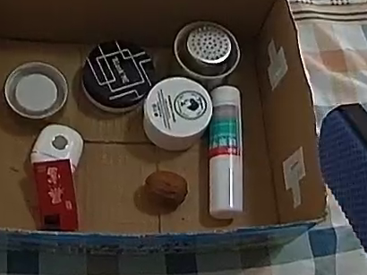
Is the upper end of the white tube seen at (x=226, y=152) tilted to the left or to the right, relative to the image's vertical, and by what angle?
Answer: 0°
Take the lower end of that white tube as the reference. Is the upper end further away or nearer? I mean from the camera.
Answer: further away
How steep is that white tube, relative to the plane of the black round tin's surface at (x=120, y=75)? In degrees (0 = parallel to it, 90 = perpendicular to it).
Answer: 2°
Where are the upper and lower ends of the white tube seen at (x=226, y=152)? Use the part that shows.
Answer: (x=225, y=85) and (x=225, y=220)
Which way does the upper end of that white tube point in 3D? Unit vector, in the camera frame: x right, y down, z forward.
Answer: (0.02, -0.93, 0.37)
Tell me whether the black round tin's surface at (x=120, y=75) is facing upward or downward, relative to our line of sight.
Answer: up
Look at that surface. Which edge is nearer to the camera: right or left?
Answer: left
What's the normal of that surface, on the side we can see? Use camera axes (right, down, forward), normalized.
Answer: (0.24, -0.39, -0.89)
